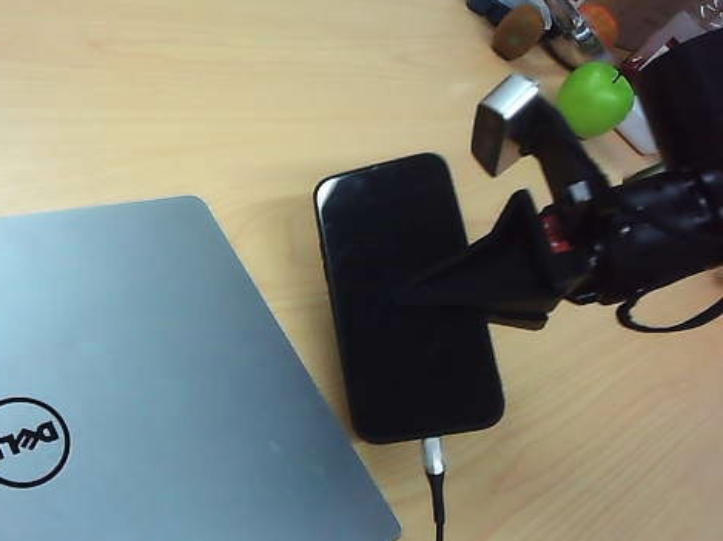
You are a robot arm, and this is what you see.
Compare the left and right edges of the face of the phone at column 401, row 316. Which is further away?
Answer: Left.
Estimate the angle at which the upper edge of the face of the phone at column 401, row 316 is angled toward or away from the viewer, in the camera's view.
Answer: 12 degrees away.
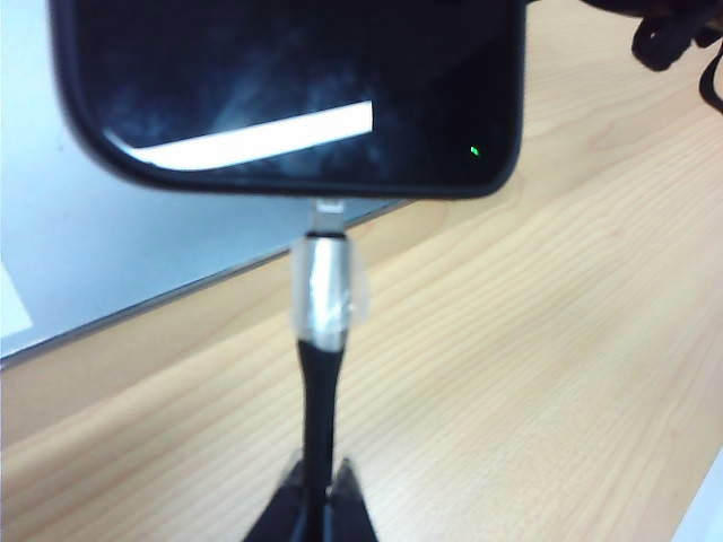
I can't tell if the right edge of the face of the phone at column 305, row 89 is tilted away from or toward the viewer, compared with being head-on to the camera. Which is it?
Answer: Away.
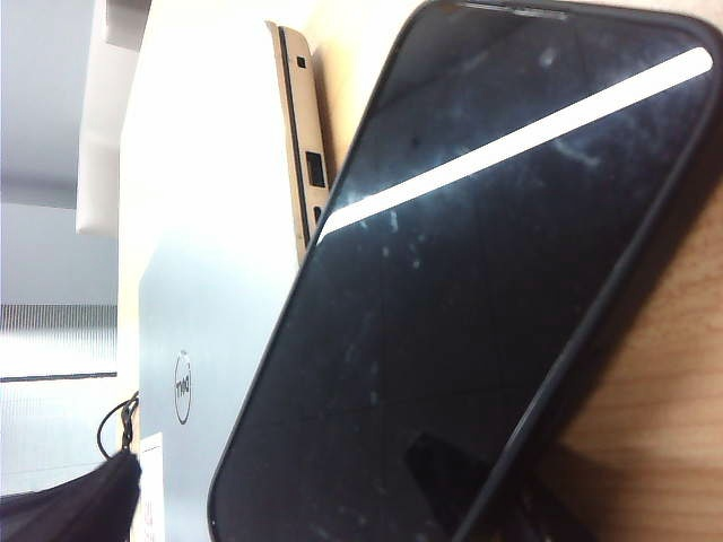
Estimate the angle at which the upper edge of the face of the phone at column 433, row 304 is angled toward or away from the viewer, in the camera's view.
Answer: 7 degrees away.
